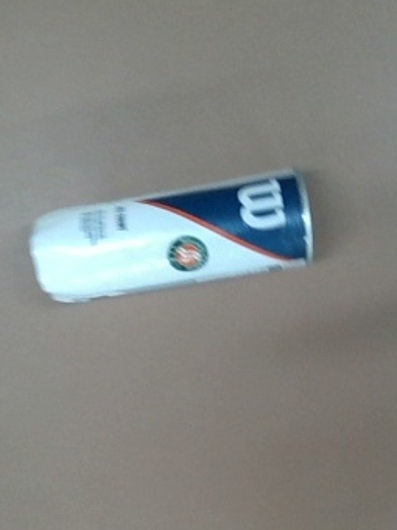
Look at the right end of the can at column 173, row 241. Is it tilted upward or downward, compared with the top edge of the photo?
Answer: up
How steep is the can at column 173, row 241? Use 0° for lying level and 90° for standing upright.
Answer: 0 degrees
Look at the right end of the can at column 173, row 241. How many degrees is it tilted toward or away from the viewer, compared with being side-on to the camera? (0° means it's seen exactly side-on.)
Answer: toward by 6 degrees
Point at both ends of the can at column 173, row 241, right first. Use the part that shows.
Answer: column 310, row 215 and column 34, row 267
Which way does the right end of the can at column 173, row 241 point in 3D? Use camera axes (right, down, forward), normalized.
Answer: [0.98, -0.18, -0.06]
